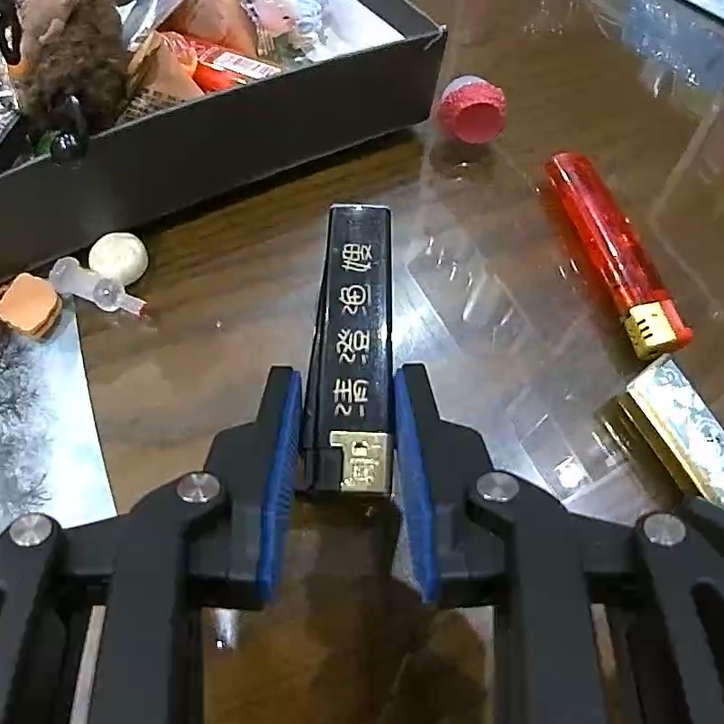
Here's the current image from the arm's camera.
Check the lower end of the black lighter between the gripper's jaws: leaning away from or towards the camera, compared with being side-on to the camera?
Towards.
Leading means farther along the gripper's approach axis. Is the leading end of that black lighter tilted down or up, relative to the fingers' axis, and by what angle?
38 degrees up.
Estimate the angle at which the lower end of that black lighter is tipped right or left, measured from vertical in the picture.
4 degrees left.
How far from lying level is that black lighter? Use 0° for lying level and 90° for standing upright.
2 degrees.
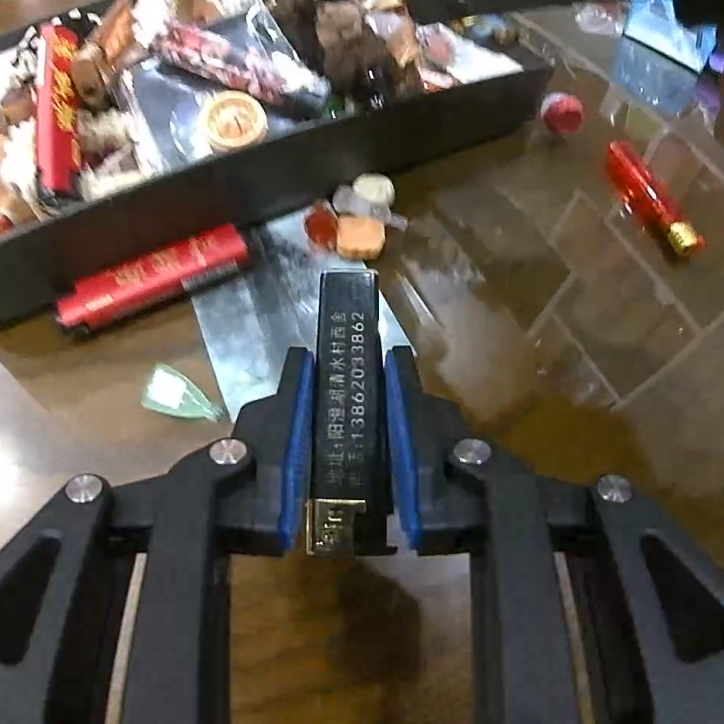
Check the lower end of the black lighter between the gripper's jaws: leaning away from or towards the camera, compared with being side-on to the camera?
Towards.
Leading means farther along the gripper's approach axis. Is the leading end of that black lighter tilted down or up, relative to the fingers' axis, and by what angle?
31 degrees up.
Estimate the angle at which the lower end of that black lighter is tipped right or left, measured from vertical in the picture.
2 degrees left.
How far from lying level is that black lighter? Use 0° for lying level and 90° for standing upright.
4 degrees.
